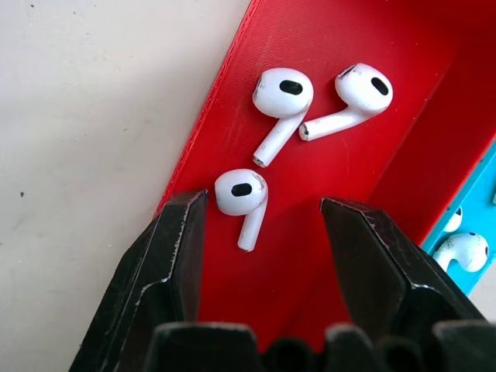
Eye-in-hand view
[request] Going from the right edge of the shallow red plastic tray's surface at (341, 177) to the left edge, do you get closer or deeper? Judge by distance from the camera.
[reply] Closer
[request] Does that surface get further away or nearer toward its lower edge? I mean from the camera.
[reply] Further away
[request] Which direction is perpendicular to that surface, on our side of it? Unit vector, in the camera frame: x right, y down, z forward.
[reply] (0.18, 0.25, -0.95)
